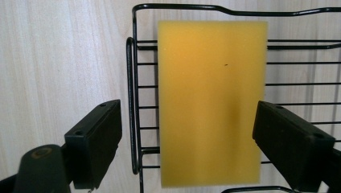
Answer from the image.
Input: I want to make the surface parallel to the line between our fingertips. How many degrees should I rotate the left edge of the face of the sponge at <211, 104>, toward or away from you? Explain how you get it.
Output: Normal (right, down, forward): (0.04, 0.14, -0.99)
Line between the fingertips: (1.00, 0.01, 0.01)
Result: turn it 2° away from me
